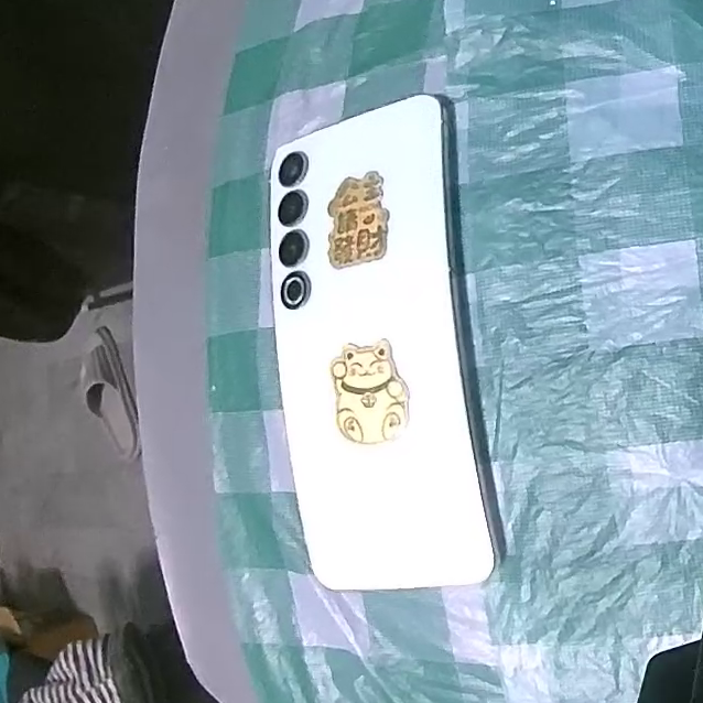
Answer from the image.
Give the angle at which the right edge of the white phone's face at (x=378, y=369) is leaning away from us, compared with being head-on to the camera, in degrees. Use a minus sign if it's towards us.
-30
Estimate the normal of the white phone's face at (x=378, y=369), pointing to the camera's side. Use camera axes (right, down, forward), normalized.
[-0.54, -0.02, -0.84]
